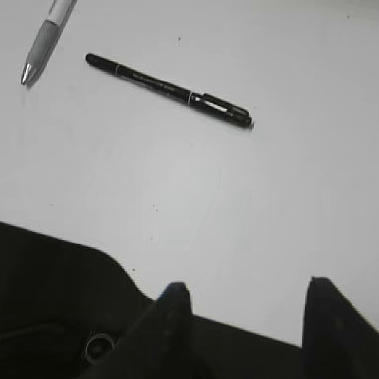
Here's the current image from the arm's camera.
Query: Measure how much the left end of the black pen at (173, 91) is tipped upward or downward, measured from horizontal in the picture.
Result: 21 deg up
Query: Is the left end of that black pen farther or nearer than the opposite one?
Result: Farther
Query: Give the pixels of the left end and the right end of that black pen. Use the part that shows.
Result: (85, 57) and (253, 122)
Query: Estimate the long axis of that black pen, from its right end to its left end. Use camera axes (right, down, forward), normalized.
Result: (-0.88, -0.36, 0.29)
